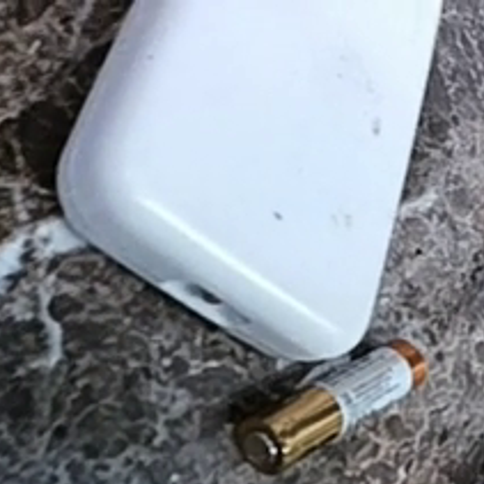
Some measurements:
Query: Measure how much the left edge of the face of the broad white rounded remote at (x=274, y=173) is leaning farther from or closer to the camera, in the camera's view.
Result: Closer by 46 degrees
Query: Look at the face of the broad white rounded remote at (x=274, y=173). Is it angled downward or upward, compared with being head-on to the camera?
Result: Up
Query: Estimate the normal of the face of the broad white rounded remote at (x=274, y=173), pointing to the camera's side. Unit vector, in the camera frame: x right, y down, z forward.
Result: (0.68, -0.16, -0.72)
